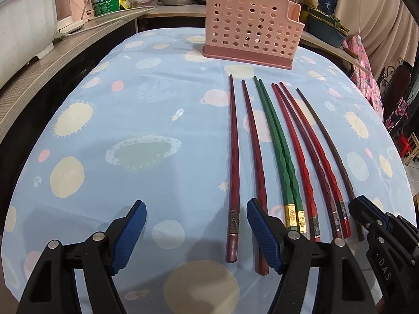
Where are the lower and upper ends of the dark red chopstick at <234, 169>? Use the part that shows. <231, 262> and <230, 74>
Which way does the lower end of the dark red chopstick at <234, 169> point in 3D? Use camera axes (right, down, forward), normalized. [-0.07, 0.83, -0.56]
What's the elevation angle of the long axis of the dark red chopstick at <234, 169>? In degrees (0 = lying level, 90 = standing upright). 0 degrees
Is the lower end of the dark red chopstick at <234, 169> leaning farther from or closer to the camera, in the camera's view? closer to the camera
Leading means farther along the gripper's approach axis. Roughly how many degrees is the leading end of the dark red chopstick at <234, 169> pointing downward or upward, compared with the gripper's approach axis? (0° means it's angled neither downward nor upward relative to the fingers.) 40 degrees upward
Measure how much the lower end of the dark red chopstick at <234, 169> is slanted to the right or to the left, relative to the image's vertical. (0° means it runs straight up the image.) 0 degrees
